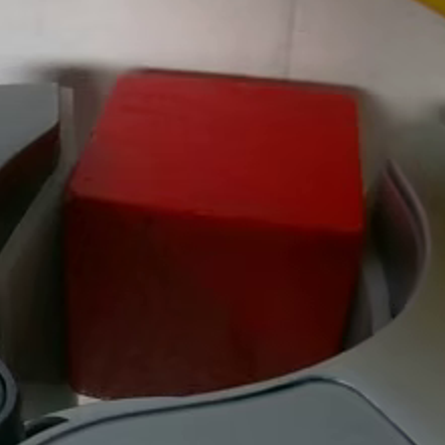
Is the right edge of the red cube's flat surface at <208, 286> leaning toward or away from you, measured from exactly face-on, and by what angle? 9° toward.
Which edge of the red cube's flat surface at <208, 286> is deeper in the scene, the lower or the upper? Lower.
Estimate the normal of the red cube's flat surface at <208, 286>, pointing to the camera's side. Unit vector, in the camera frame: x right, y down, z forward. (-0.10, 0.52, -0.85)
